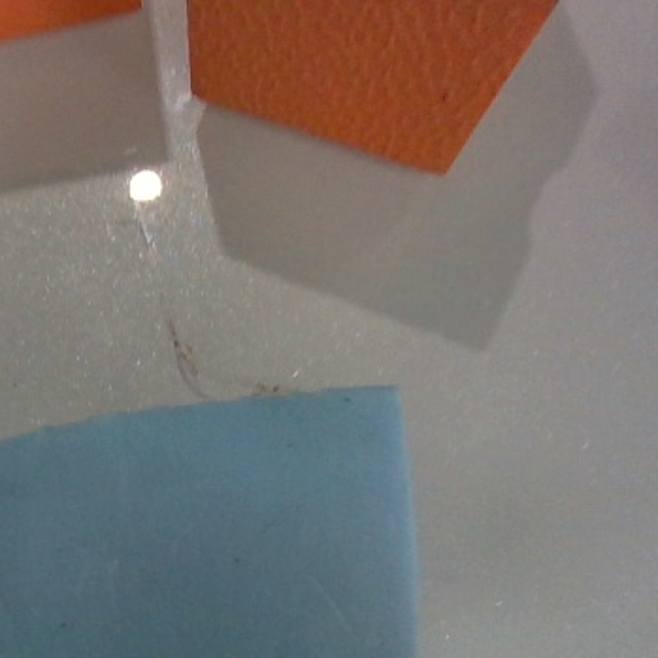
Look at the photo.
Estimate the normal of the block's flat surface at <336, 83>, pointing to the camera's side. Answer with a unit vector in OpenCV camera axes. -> [-0.37, 0.79, -0.48]
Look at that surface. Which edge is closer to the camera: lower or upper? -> upper
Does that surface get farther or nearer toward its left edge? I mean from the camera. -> farther
